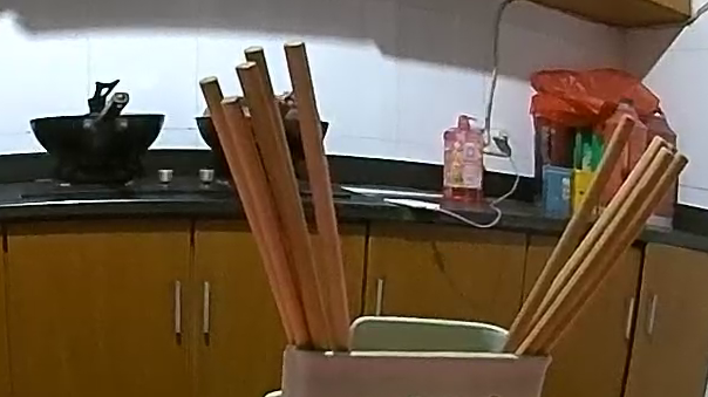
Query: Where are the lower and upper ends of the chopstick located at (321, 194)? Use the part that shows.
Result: (342, 348) and (294, 42)
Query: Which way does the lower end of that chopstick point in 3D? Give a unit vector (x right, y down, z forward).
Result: [0.10, 0.90, 0.44]
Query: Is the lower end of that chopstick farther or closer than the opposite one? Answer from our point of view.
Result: Farther
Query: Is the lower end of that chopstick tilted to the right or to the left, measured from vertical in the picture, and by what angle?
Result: 9 degrees right
